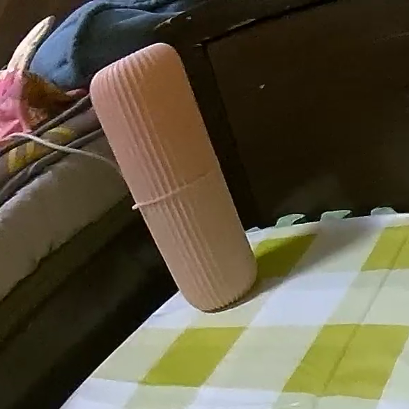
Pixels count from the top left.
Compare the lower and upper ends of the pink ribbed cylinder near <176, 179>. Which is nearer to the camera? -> Upper.
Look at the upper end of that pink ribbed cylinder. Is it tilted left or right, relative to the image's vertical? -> Left.
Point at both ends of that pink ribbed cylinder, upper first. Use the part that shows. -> <130, 54> and <229, 306>
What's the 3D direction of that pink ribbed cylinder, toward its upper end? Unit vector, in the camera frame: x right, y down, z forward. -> x=-0.38, y=-0.89, z=-0.26
